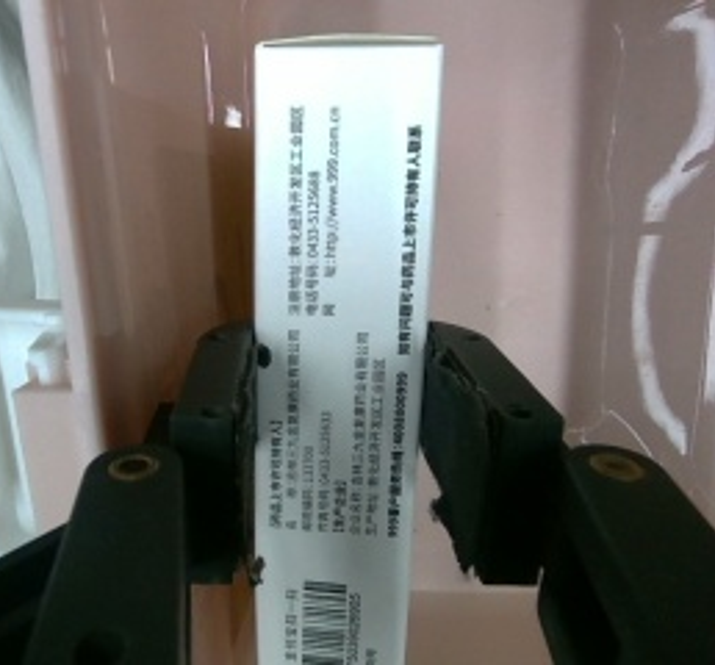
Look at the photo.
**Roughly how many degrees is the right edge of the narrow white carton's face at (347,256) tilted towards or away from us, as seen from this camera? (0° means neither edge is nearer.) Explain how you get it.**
Normal (right, down, forward): (0.04, 0.23, -0.97)
Result: 2° away.

